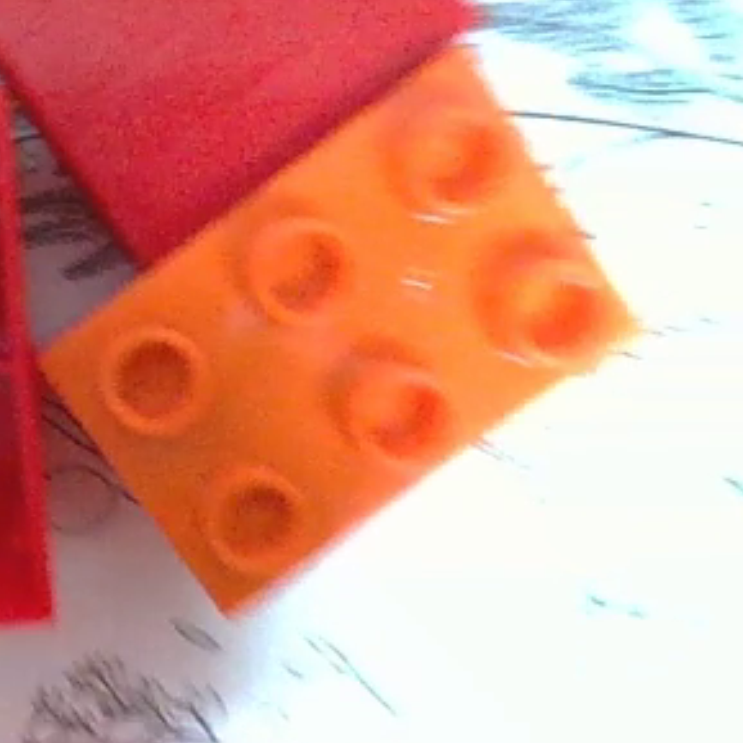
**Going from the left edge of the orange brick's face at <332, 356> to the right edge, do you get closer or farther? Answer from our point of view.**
Farther.

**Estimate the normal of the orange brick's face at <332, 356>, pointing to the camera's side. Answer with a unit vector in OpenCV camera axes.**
(0.27, 0.05, -0.96)

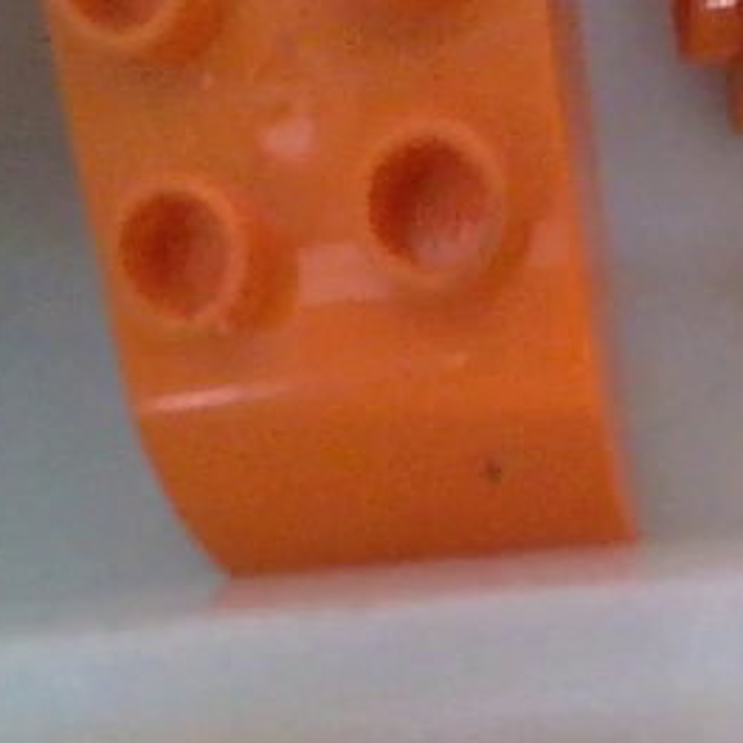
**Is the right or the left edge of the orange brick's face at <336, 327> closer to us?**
Right.

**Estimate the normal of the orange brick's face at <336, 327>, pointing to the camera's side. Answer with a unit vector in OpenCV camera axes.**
(-0.16, 0.02, -0.99)

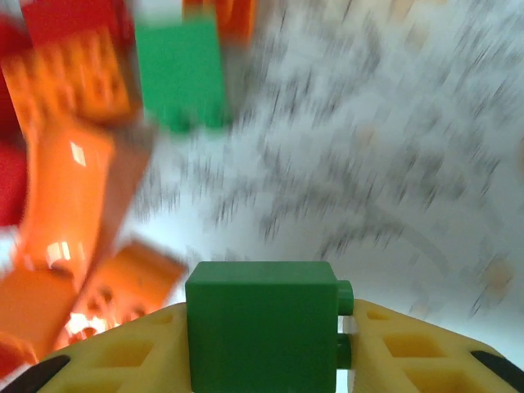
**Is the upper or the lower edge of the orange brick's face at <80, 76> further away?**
Upper.

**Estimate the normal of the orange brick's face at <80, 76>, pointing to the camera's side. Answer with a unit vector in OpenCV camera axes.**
(0.00, -0.08, -1.00)

